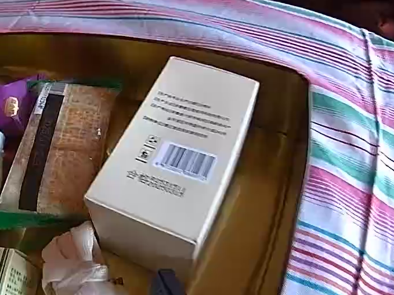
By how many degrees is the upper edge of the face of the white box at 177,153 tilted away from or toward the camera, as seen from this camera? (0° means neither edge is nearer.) 36 degrees away from the camera
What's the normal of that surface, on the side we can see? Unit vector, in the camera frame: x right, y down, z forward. [0.07, -0.60, -0.80]
